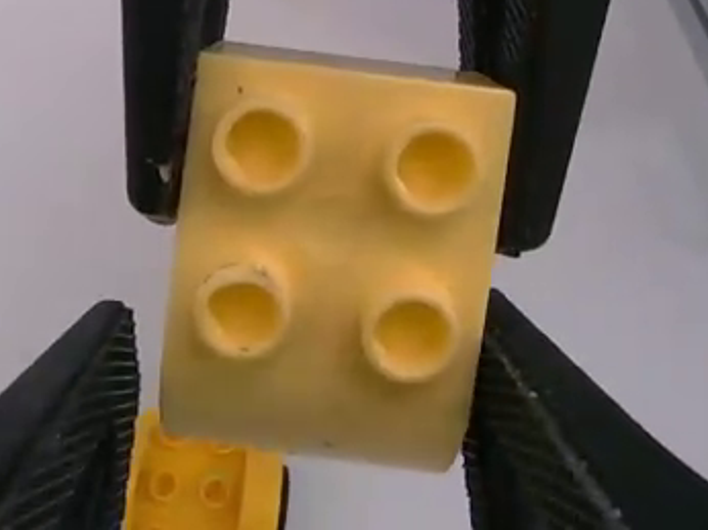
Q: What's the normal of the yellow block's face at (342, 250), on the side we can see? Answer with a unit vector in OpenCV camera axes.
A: [0.04, 0.33, -0.94]
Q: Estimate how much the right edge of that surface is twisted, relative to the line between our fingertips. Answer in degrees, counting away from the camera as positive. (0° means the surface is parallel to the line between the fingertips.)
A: -2
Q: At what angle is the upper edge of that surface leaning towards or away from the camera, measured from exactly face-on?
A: 18° towards.
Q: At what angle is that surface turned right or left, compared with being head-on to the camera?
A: 1° right.
